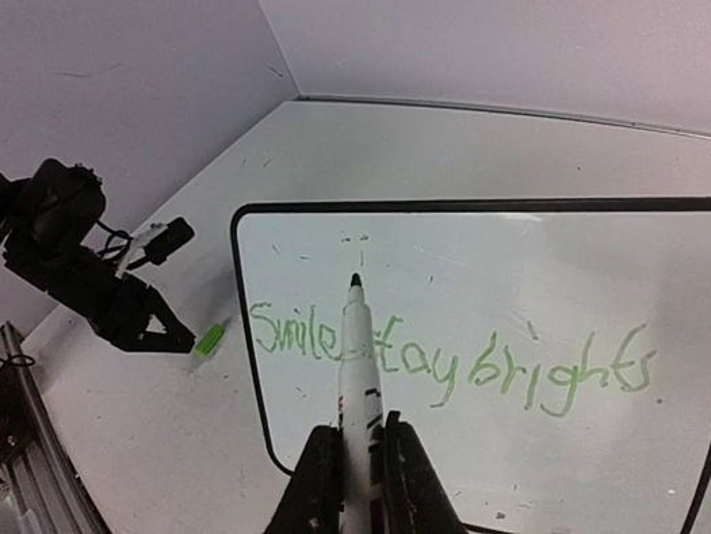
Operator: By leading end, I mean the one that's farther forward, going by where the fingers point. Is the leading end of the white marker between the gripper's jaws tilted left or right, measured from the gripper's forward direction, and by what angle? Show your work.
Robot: Ends: upper (360, 274); lower (361, 533)
Axis, lower to upper (right, down, forward): x=0.01, y=-0.54, z=0.84
Fingers: x=0.01, y=-0.54, z=0.84
Result: 0°.
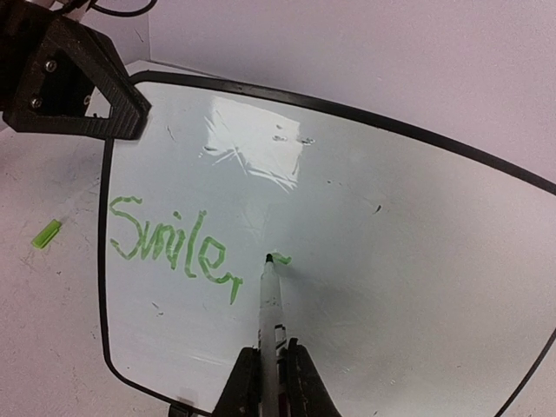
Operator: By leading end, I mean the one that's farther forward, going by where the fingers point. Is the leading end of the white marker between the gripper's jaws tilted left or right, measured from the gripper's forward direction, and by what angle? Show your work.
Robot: Ends: upper (269, 254); lower (273, 416)
Axis, lower to upper (right, down, forward): x=-0.04, y=-0.33, z=0.94
Fingers: x=-0.02, y=-0.44, z=0.90
Result: Left by 1°.
